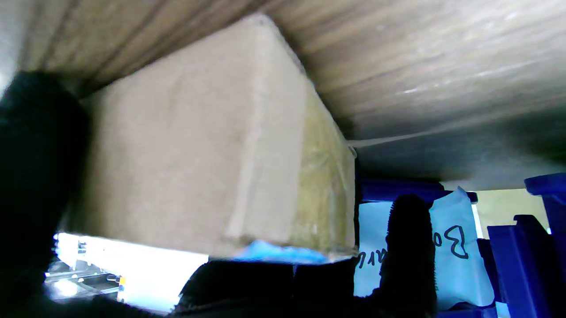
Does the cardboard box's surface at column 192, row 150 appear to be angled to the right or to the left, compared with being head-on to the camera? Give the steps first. Normal (right, down, forward): (-0.44, -0.15, -0.88)
Result: Left.
